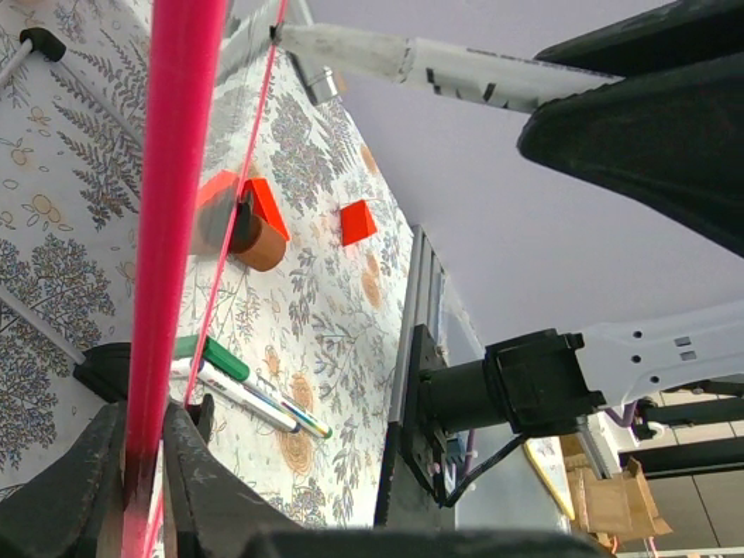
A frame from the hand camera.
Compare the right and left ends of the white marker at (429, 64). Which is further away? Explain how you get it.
Ends: right (607, 103); left (274, 31)
Axis, left to right (right, down, forward): [0.94, 0.26, 0.22]
Result: right
